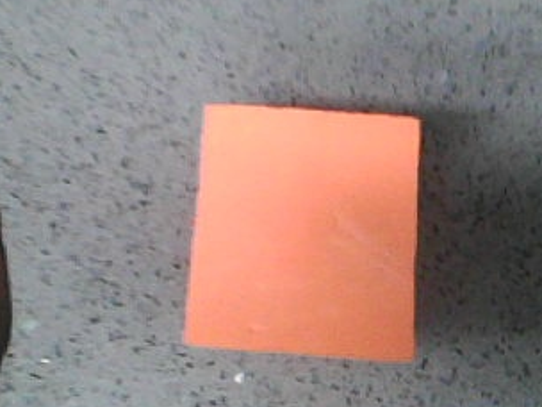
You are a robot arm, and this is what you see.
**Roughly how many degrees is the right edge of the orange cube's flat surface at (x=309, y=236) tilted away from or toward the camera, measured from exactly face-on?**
3 degrees away from the camera

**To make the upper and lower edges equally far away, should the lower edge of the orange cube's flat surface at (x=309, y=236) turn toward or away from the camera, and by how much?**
Turn it 7 degrees away from the camera

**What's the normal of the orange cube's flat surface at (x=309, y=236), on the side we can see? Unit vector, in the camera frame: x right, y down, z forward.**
[0.01, -0.16, -0.99]

